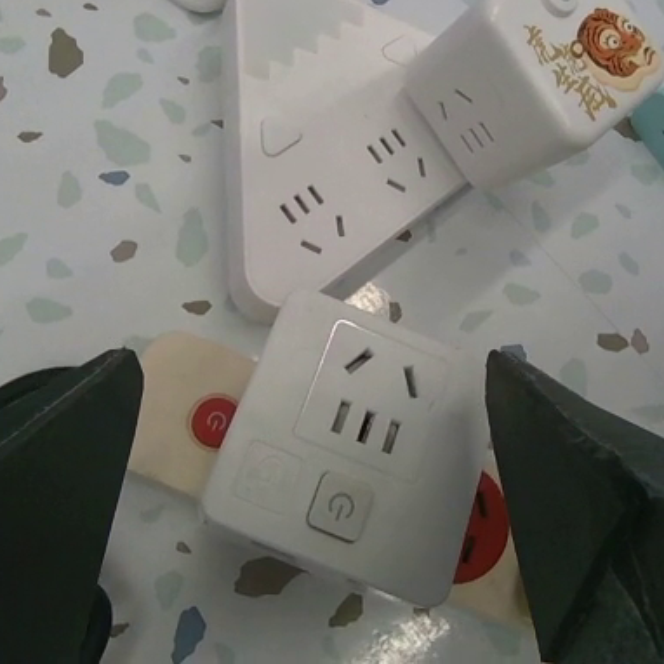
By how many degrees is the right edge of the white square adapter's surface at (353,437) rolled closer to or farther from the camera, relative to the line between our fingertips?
farther by 10°
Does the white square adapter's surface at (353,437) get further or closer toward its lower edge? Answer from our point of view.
closer
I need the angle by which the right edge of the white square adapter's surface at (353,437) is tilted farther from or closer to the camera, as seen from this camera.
farther by 11°
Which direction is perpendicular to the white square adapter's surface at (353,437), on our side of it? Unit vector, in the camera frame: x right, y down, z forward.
(0.17, -0.29, -0.94)
